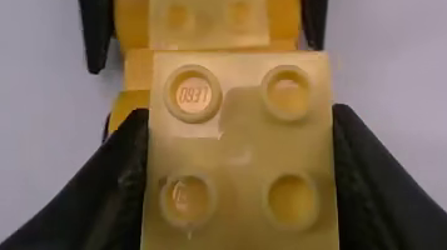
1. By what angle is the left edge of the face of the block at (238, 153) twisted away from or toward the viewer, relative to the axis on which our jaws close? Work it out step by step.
Normal (right, down, forward): [-0.06, -0.08, -0.99]
Line between the fingertips: [1.00, 0.00, -0.04]
Result: 1° away
